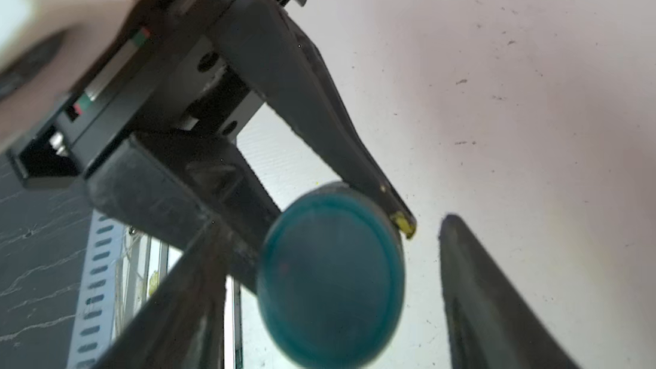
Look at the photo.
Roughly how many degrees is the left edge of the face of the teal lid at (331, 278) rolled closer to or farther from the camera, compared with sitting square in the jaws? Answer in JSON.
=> {"direction": "farther", "degrees": 9}
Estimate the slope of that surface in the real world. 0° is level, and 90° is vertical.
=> 17 degrees
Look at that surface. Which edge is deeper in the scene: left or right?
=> left
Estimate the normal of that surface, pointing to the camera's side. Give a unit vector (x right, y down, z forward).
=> [-0.17, 0.03, -0.98]
